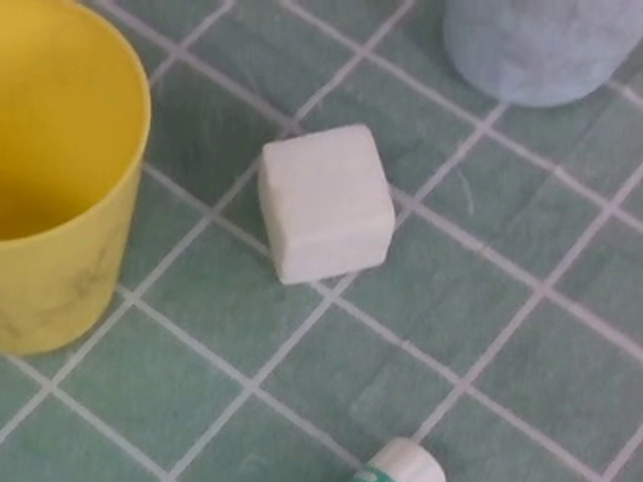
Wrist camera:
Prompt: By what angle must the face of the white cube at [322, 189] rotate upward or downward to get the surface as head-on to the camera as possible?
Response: Turn it 31° downward.

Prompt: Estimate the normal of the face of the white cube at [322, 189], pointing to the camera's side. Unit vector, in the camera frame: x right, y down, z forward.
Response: x=0.12, y=-0.47, z=-0.87

